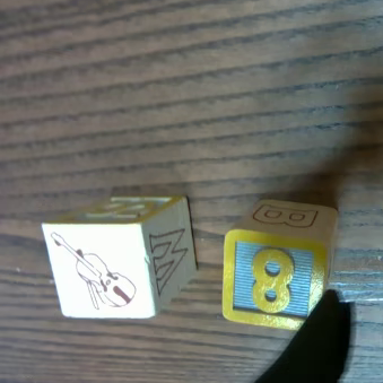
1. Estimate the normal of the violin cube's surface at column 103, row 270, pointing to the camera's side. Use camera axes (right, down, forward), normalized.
[-0.43, 0.25, -0.87]
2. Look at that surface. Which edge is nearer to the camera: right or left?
Right
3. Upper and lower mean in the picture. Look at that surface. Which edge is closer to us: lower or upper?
Upper
